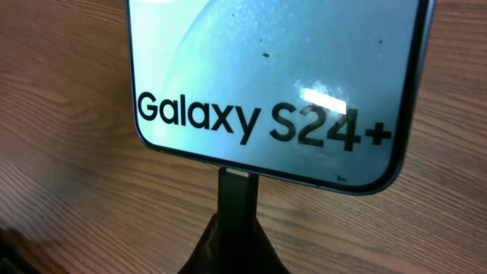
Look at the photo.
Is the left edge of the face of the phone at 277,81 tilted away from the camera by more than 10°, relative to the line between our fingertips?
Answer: Yes.
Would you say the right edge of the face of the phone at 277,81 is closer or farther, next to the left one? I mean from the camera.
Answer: Closer.
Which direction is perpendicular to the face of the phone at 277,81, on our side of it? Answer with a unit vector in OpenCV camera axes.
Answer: [-0.38, 0.22, -0.90]
